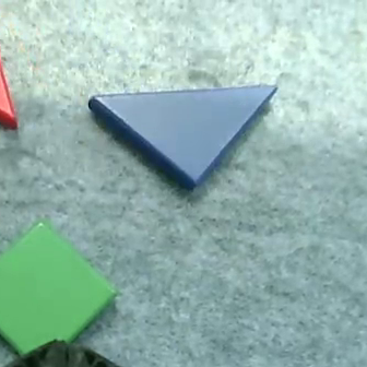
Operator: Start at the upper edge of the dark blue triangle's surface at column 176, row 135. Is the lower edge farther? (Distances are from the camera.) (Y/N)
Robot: N
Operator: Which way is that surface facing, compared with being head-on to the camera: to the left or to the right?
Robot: Right.
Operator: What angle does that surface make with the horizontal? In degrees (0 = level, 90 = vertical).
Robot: 4 deg.
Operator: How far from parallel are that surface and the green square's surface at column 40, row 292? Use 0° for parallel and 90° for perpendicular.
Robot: 3 deg.
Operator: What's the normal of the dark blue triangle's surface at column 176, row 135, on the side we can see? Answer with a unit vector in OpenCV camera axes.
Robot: x=0.27, y=-0.34, z=-0.90
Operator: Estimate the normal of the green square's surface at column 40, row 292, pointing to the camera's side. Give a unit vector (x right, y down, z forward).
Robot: x=0.22, y=-0.33, z=-0.92
